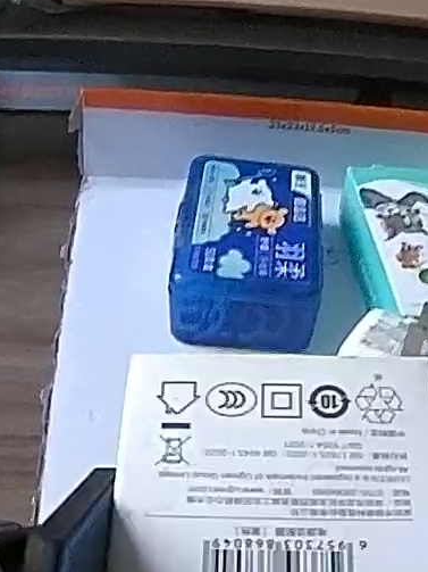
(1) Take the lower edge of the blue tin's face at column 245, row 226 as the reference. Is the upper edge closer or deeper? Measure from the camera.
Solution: Deeper.
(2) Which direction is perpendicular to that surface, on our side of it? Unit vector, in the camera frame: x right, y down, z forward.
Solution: (0.07, -0.74, -0.67)
